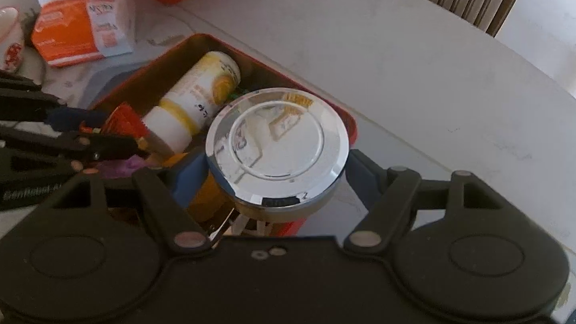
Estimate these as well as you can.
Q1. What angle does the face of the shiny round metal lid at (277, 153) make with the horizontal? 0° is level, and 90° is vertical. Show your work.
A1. Normal (right, down, forward): [-0.02, -0.48, -0.88]
Up: [0.06, -0.45, -0.89]
Result: 5 deg

